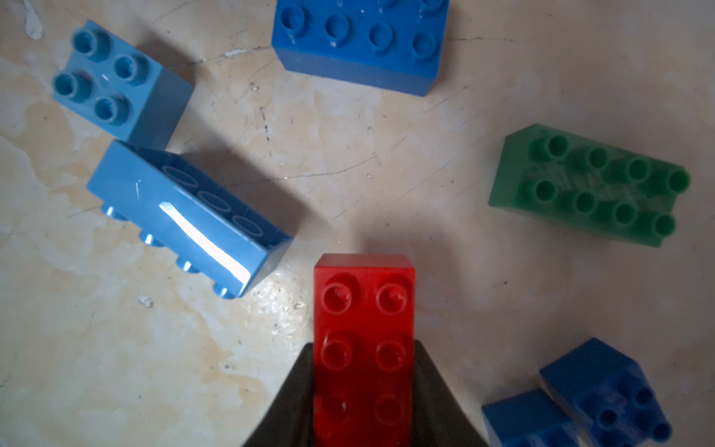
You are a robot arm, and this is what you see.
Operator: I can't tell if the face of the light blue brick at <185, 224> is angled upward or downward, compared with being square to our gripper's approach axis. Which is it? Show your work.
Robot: Normal (right, down, forward): x=0.00, y=0.06, z=-1.00
Fingers: x=0.01, y=-0.46, z=0.89
Result: up
